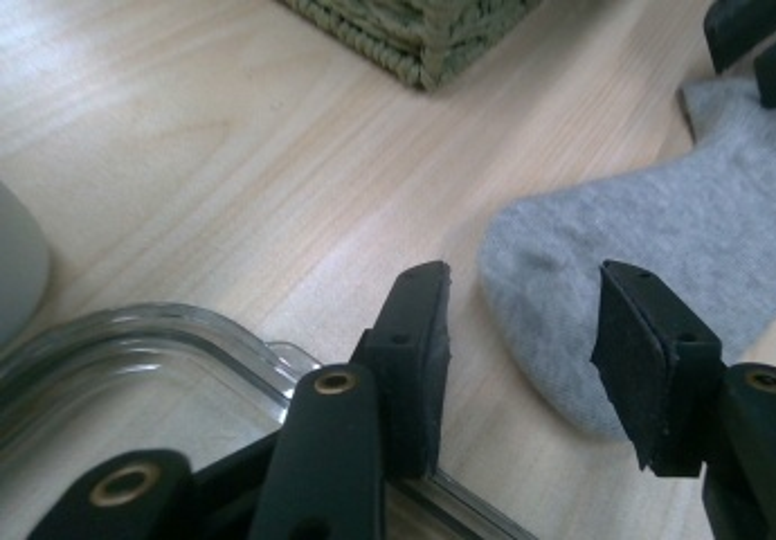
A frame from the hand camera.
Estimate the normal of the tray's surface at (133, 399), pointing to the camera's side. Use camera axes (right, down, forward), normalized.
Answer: [0.07, -0.42, -0.91]
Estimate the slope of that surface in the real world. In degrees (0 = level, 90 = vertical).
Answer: 2°
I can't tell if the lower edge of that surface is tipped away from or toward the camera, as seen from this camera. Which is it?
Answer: Toward the camera
